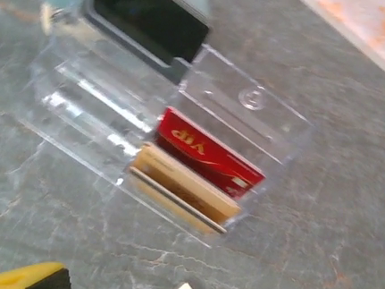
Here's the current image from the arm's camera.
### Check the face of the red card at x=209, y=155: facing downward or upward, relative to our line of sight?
Down

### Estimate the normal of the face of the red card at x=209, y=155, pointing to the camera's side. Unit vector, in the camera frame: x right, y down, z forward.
[-0.40, 0.52, -0.75]

